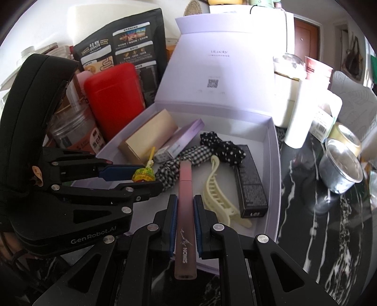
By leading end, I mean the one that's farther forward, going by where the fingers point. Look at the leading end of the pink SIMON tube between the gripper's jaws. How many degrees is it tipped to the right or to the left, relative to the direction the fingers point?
0°
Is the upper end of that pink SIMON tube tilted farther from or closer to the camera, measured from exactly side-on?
farther from the camera
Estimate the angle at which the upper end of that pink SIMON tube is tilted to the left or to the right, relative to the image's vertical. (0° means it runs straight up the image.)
0°
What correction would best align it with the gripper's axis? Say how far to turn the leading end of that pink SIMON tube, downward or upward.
turn it downward by 23°
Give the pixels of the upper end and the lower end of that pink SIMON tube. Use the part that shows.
(185, 160) and (186, 280)
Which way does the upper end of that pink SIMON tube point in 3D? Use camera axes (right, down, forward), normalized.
x=-0.02, y=-0.58, z=0.82
